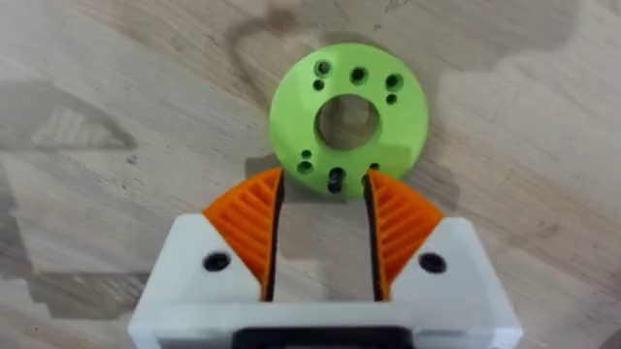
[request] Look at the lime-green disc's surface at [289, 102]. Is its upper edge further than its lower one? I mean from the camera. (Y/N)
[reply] N
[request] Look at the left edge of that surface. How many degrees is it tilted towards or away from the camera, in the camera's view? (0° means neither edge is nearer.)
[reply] 7° away from the camera.
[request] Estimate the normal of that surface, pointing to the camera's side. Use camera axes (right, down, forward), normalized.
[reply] (-0.07, 0.35, -0.94)
